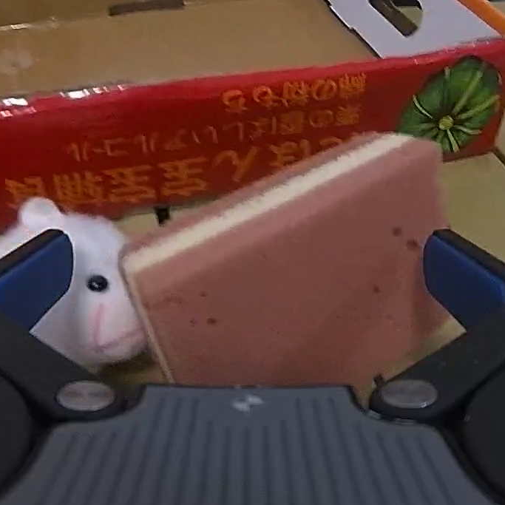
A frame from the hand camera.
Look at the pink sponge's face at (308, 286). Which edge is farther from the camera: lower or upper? The lower edge.
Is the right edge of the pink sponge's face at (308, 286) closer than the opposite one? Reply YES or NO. NO
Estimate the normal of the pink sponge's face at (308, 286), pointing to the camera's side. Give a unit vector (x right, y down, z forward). x=0.46, y=0.25, z=-0.85
